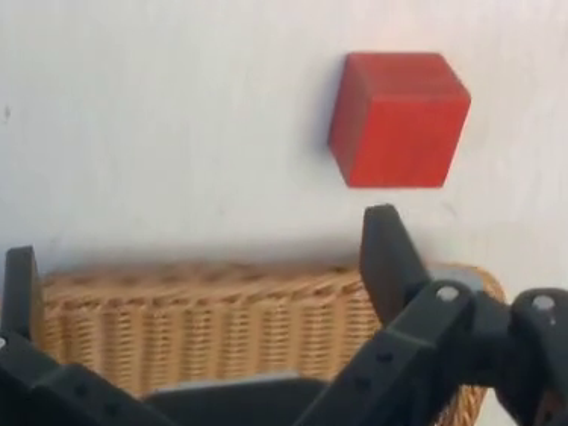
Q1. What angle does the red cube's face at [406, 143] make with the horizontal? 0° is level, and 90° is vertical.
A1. 1 deg

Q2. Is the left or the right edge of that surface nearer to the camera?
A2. the left edge

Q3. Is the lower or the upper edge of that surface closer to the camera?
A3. the upper edge

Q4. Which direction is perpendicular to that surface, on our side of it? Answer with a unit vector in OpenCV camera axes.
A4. x=0.20, y=0.55, z=-0.81

